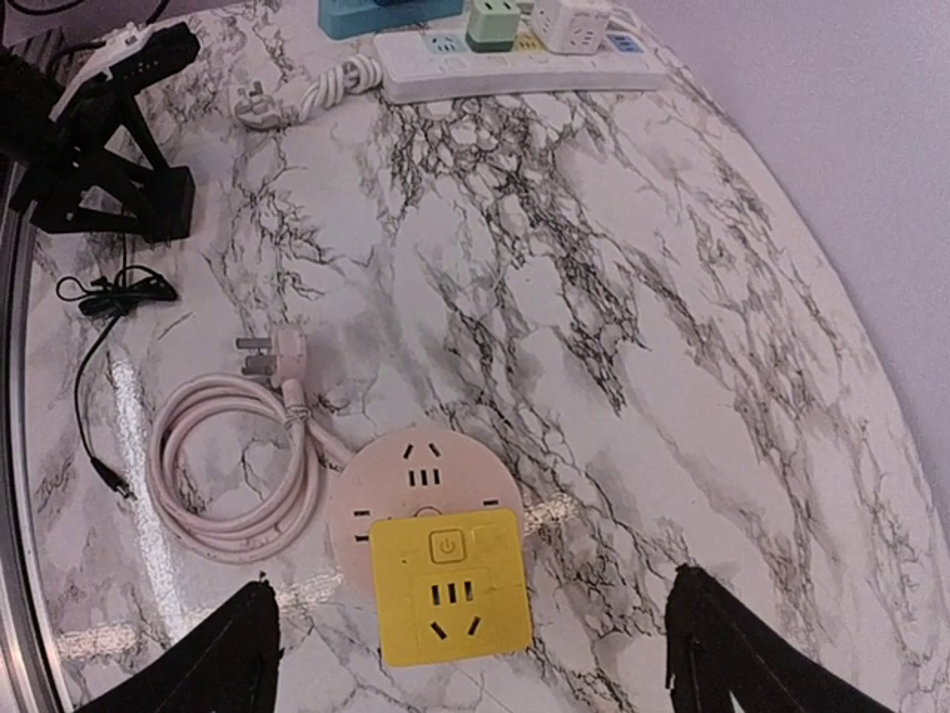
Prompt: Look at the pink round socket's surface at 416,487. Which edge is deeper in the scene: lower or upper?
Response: the upper edge

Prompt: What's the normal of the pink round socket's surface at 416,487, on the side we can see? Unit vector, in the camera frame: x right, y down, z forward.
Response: x=0.18, y=-0.41, z=-0.90

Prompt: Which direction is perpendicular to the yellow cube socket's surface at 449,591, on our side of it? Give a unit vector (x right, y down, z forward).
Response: x=0.17, y=-0.38, z=-0.91

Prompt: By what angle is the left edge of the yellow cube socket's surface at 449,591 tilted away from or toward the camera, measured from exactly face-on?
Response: toward the camera by 7 degrees

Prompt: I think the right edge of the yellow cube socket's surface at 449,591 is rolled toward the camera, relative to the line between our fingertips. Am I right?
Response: no

